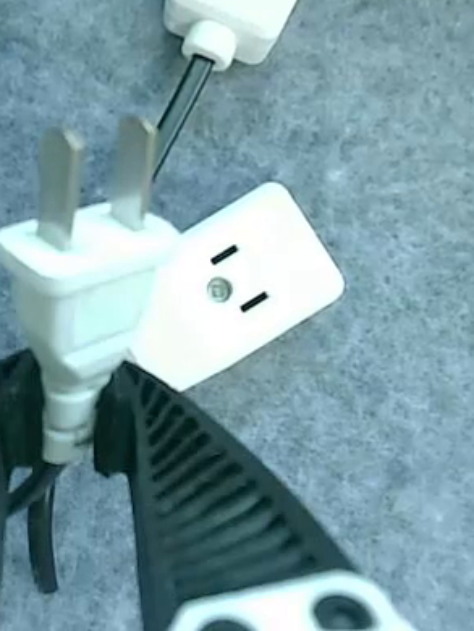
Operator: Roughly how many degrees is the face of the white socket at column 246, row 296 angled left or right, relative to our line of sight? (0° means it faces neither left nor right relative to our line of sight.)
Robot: 13 degrees right
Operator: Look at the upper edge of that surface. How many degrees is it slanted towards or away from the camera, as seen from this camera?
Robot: 6 degrees away
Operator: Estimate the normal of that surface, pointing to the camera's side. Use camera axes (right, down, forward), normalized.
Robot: (0.22, -0.07, -0.97)
